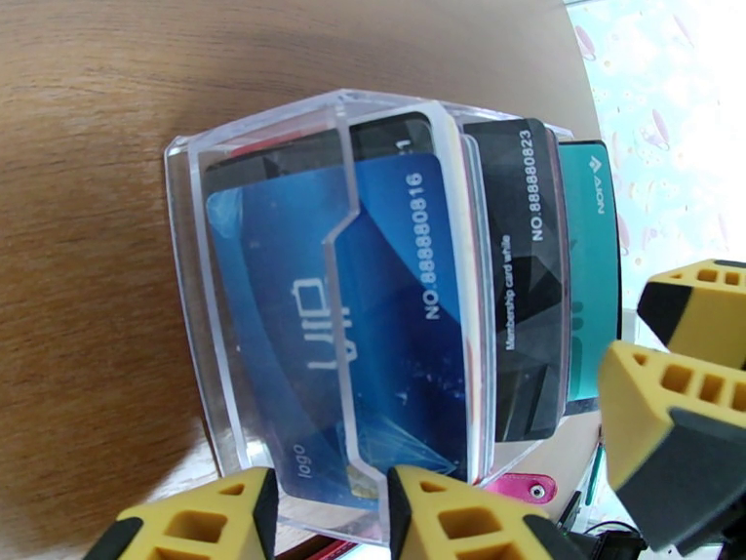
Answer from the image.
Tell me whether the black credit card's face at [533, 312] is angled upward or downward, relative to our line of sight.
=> down
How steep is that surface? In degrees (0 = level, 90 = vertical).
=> 50°
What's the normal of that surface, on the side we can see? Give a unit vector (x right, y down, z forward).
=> [-0.04, 0.23, -0.97]
